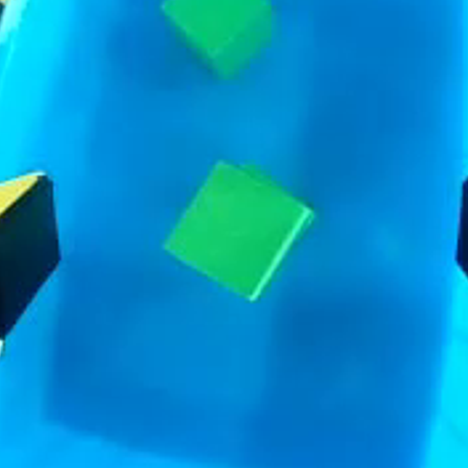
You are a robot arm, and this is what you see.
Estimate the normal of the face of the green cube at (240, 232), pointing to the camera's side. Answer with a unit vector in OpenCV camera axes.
x=-0.11, y=-0.02, z=-0.99
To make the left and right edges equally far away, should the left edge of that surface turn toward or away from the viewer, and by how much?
turn it toward the viewer by 6°
